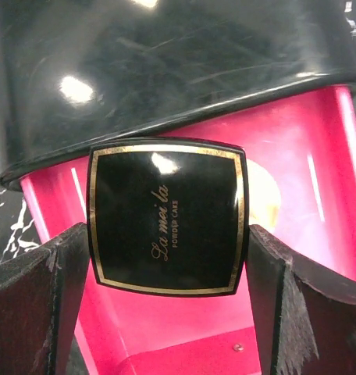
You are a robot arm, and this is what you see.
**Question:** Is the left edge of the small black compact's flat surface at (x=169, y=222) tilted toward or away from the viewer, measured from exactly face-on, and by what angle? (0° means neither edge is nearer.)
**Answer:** 6 degrees away from the viewer

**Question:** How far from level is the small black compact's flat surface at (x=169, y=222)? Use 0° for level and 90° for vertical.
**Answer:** 13 degrees

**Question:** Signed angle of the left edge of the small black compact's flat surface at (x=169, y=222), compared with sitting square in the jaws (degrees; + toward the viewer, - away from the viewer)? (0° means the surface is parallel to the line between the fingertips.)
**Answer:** -4

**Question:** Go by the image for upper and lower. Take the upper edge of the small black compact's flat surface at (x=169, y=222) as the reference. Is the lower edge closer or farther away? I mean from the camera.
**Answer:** farther away

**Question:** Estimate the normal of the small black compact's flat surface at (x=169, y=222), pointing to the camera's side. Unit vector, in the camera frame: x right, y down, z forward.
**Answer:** (-0.07, 0.12, -0.99)

